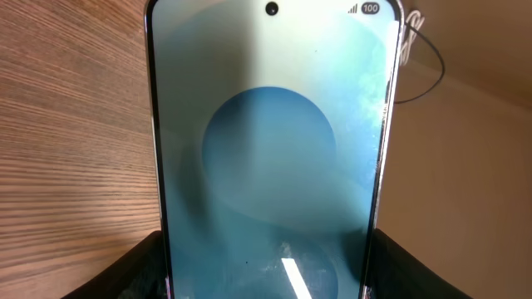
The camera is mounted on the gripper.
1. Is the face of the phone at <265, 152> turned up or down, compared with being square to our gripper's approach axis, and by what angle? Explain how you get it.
Normal (right, down, forward): x=0.01, y=0.19, z=-0.98
Fingers: x=0.01, y=-0.44, z=0.90
Result: 15° up.
